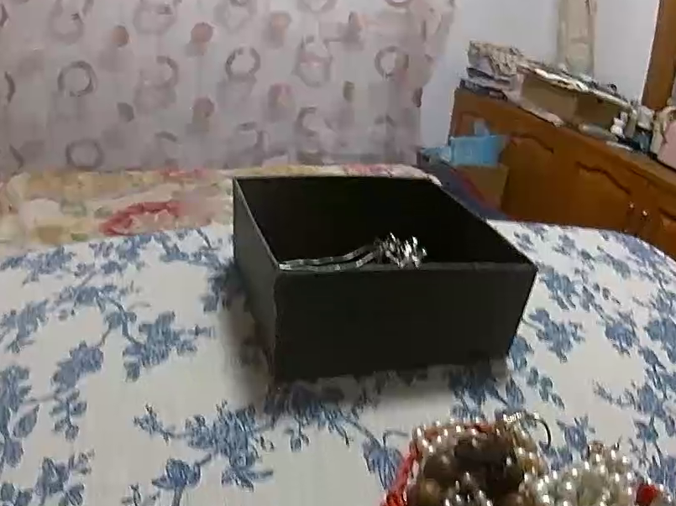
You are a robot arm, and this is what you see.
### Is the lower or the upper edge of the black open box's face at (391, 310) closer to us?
Upper.

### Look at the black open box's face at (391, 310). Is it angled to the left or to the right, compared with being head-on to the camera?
Right.

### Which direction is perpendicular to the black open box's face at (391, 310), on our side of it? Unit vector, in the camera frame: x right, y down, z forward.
(0.29, 0.46, -0.84)

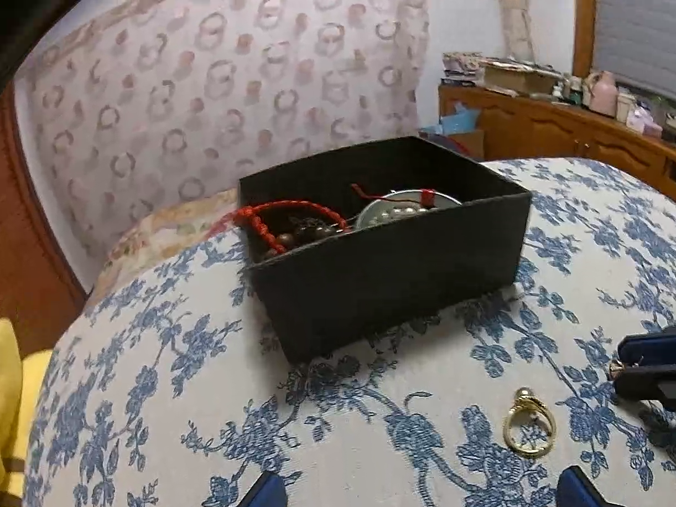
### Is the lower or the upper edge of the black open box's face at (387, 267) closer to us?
Upper.

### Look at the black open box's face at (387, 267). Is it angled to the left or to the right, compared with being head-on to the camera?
Right.

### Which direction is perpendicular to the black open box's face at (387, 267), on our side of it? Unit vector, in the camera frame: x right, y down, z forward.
(0.29, 0.49, -0.82)

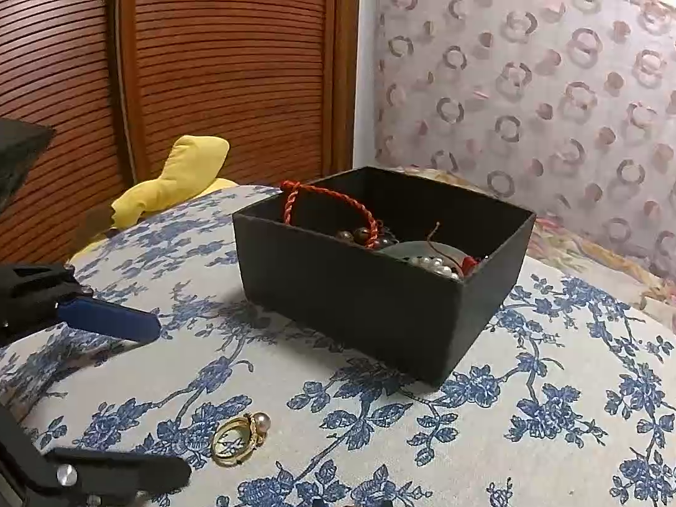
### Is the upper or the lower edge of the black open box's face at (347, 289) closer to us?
Upper.

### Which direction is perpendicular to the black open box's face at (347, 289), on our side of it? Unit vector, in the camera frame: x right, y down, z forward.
(-0.61, 0.38, -0.70)

